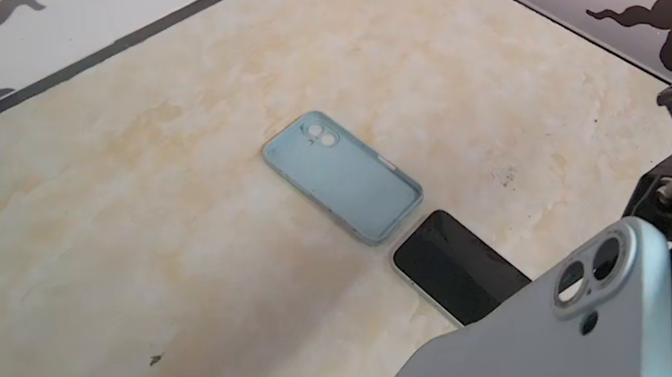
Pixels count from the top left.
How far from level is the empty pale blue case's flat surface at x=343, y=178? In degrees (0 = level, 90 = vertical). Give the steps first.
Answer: Normal (right, down, forward): (-0.02, -0.61, -0.79)
Up: (-0.03, -0.61, -0.79)
Result: 0 degrees
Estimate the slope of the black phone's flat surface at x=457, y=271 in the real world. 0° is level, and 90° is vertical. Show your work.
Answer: Normal (right, down, forward): (-0.02, -0.59, -0.81)
Up: (-0.03, -0.61, -0.79)
Result: 2 degrees
